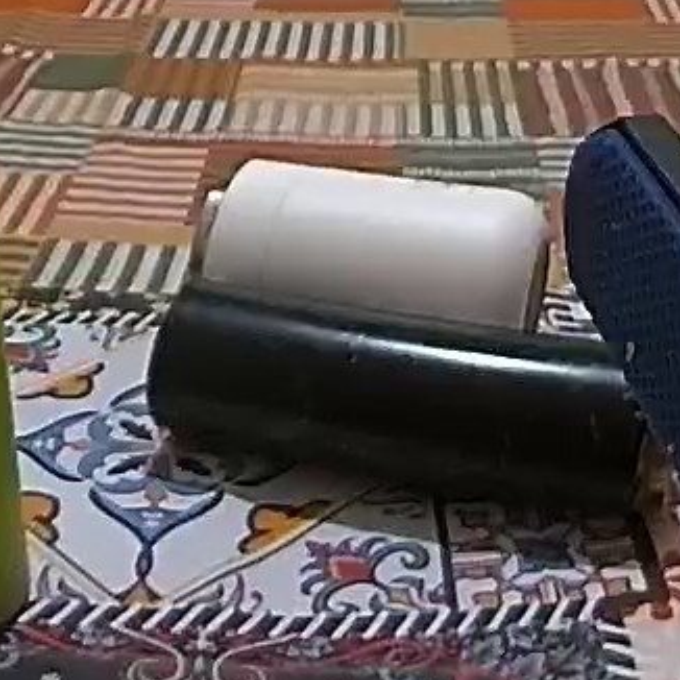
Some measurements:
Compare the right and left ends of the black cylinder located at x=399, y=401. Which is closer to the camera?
the right end
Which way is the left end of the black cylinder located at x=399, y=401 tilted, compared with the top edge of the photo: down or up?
up
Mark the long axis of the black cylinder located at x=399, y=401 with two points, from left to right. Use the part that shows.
x=153, y=344 and x=646, y=444
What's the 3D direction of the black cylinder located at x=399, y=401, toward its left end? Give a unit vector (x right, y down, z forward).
[-0.94, -0.22, 0.25]
